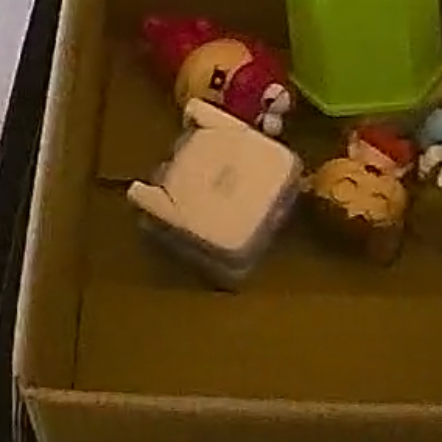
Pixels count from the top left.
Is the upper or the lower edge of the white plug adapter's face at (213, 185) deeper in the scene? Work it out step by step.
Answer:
Normal (right, down, forward): [-0.02, -0.34, -0.94]
Result: the upper edge
